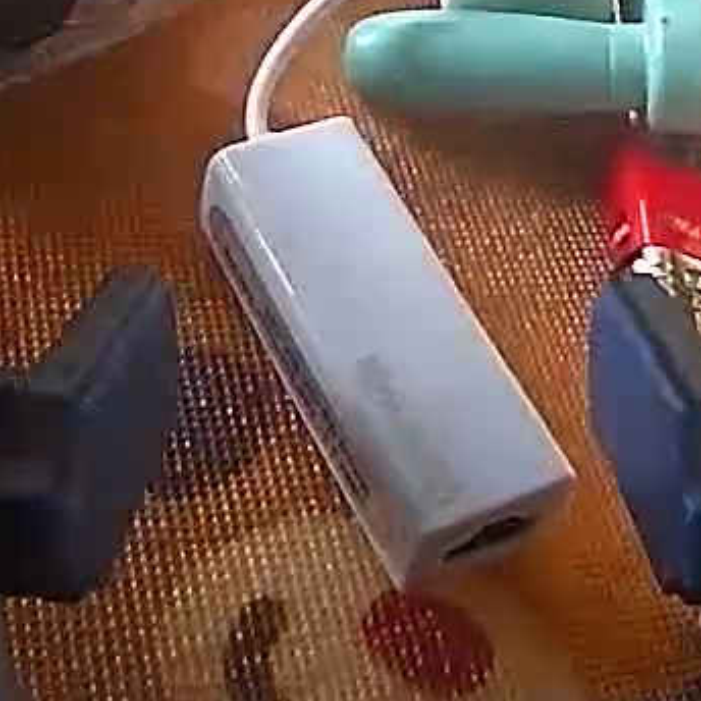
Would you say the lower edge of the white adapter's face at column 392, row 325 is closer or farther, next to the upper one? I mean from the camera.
closer
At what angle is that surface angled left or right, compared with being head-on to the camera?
right by 6 degrees
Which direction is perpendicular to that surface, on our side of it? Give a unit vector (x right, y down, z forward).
x=0.07, y=-0.53, z=-0.84
